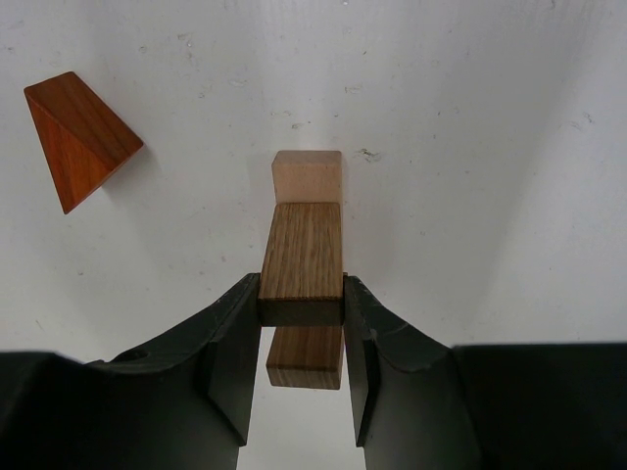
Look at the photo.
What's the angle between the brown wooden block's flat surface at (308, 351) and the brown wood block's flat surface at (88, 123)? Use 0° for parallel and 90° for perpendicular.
57 deg

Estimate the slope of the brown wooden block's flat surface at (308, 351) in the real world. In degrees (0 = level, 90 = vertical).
79 deg

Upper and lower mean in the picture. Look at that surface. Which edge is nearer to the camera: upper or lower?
lower

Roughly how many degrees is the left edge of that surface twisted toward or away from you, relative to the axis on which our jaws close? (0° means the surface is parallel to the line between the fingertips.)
away by 4 deg

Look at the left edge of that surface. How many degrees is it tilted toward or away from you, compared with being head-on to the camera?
away by 7 deg

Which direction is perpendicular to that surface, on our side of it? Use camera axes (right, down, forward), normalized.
[-0.09, -0.68, -0.72]

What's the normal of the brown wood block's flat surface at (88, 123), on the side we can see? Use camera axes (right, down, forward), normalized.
[0.79, -0.42, -0.45]

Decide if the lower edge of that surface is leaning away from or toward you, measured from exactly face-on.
toward

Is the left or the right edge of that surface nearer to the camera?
left

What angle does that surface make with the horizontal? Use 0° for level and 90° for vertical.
89 deg

